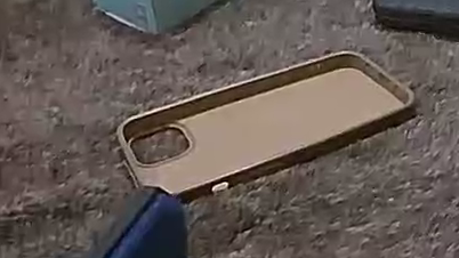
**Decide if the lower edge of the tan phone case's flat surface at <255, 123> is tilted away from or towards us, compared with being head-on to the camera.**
towards

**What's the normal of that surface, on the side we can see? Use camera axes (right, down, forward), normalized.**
(-0.16, -0.84, -0.51)

